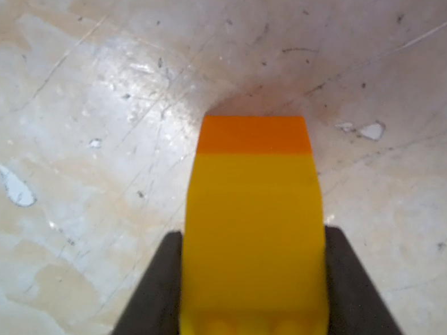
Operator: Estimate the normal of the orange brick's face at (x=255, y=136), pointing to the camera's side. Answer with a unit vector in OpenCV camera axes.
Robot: (-0.01, -0.82, -0.58)
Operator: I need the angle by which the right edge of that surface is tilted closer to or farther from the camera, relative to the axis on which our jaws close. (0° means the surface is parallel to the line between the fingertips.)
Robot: 1 degree farther.
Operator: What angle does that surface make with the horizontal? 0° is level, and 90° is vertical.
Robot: 89 degrees.
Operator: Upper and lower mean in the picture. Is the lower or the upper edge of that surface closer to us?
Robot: Lower.
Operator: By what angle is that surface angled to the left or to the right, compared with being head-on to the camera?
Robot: 3 degrees right.
